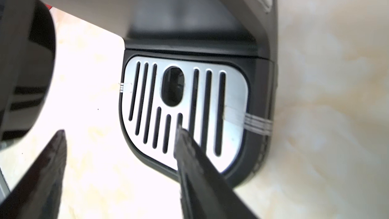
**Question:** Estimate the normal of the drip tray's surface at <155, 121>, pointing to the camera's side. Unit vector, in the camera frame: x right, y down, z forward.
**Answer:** [-0.35, 0.03, -0.94]

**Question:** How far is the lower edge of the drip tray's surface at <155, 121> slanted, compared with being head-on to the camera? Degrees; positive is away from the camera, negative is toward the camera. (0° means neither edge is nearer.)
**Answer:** 4

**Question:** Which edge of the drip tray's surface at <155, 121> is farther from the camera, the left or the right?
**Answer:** Left.

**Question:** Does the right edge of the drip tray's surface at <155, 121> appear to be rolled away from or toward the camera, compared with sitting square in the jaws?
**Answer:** Toward.

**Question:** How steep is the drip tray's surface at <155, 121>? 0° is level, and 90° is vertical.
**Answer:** 4 degrees.

